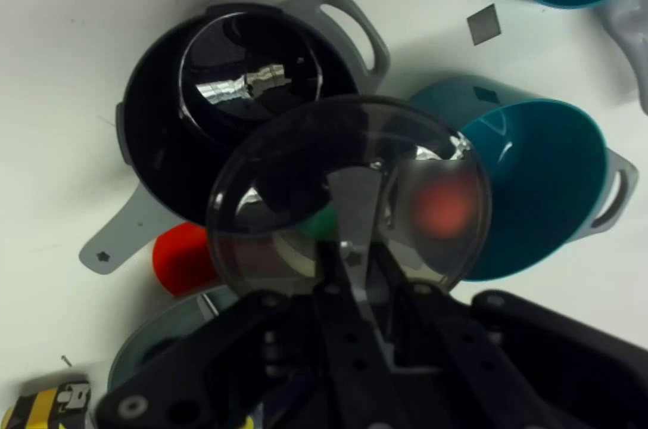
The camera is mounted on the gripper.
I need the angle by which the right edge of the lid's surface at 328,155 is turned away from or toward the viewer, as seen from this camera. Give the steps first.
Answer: Normal (right, down, forward): [0.12, 0.36, -0.93]
Result: 8 deg away.
